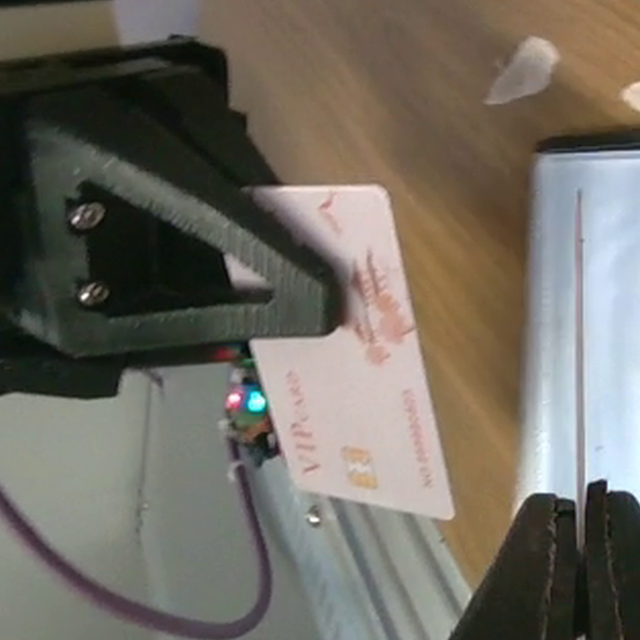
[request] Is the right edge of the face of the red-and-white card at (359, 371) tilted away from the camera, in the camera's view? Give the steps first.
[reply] Normal (right, down, forward): [-0.64, 0.39, -0.66]
Result: no
